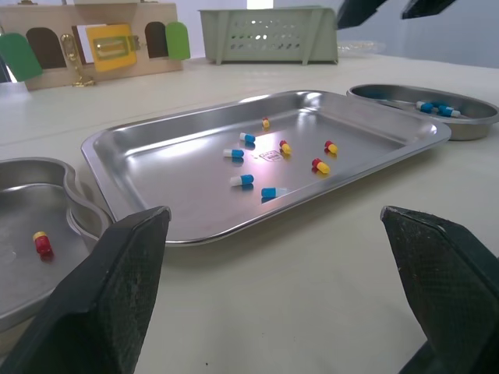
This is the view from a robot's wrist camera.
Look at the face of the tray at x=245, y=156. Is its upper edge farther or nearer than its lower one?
farther
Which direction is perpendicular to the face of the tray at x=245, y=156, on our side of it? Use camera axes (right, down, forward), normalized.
x=-0.03, y=-0.85, z=-0.53
